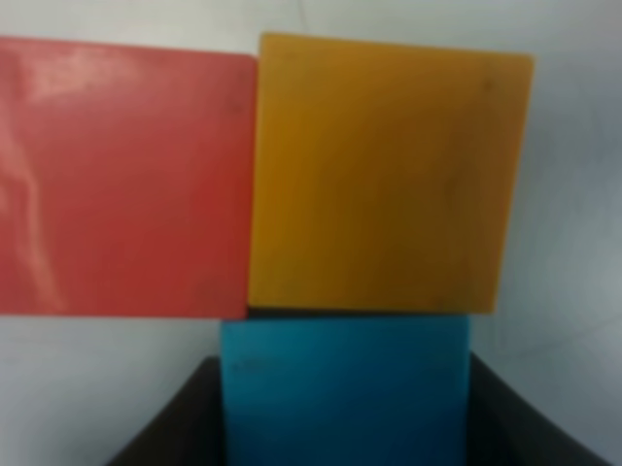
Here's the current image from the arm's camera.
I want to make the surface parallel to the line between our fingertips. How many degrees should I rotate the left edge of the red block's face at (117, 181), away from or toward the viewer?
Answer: turn it away from the viewer by 1 degree
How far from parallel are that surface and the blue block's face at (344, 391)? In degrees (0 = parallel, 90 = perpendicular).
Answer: 3 degrees
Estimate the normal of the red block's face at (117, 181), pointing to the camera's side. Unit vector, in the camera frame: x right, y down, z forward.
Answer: x=0.04, y=0.19, z=-0.98
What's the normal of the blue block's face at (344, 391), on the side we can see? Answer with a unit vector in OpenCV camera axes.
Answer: x=0.07, y=0.14, z=-0.99
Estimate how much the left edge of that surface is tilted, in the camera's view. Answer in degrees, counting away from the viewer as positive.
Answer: -8
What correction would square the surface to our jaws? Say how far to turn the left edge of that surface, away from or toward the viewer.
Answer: turn it away from the viewer by 2 degrees
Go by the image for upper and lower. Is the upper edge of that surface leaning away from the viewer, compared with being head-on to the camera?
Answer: no
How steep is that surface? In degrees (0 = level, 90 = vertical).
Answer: 4 degrees
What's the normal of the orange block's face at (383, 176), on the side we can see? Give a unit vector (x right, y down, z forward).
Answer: x=0.05, y=0.19, z=-0.98
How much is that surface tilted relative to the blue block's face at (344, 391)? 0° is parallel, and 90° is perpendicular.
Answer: 3 degrees
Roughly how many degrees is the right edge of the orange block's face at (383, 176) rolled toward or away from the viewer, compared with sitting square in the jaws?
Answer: away from the viewer by 1 degree
